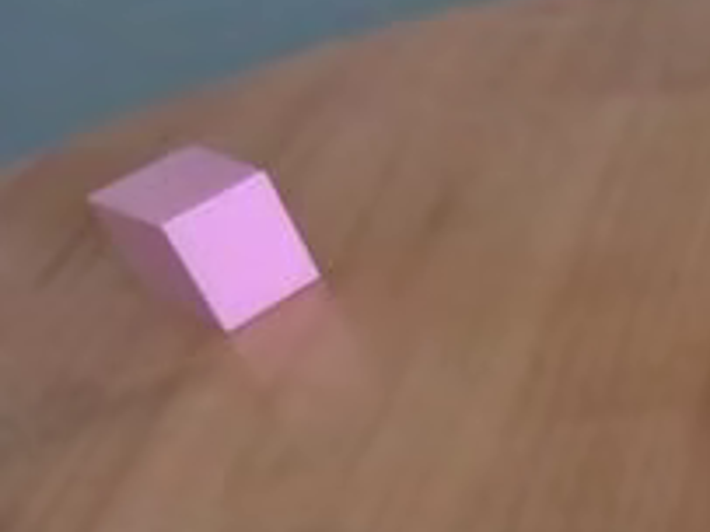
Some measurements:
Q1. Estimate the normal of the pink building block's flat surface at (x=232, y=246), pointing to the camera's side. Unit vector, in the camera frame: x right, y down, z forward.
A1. x=0.57, y=0.20, z=-0.80

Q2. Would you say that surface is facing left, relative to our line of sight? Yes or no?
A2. no

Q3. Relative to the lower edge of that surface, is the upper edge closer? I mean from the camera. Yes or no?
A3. yes

